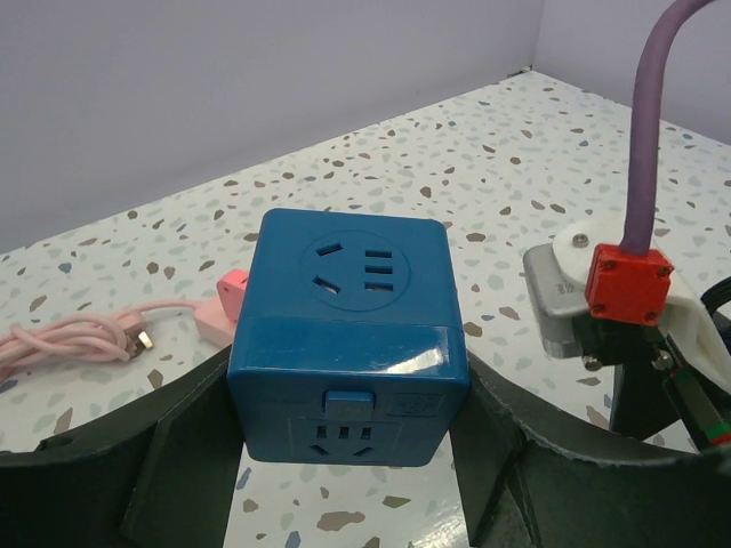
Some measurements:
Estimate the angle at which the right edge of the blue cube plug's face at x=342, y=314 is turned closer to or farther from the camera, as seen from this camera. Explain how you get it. Normal (right, down, forward): [0.07, -0.66, -0.75]
Result: Farther by 2°.
